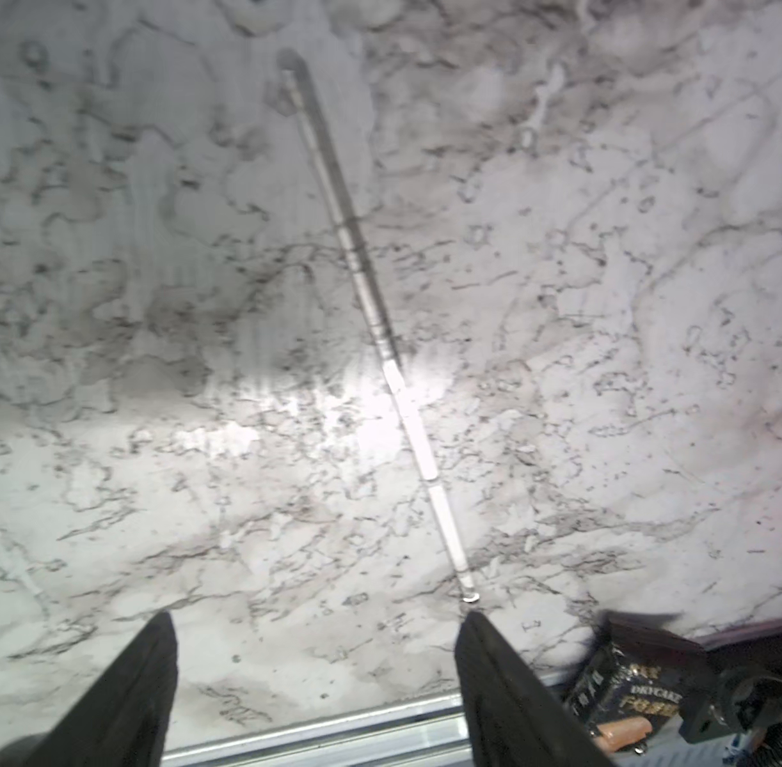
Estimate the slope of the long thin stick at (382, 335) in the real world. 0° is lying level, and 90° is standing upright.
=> 0 degrees
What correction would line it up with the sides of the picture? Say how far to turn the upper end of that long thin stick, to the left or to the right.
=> Turn it 19 degrees right
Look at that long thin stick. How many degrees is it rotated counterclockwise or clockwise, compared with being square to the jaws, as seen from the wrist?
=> 23 degrees CCW
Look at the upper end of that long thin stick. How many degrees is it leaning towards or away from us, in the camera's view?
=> 32 degrees towards
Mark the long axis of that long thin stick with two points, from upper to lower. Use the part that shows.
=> (286, 49) and (472, 602)
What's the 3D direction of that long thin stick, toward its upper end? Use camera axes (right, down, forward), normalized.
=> x=-0.30, y=-0.82, z=-0.48
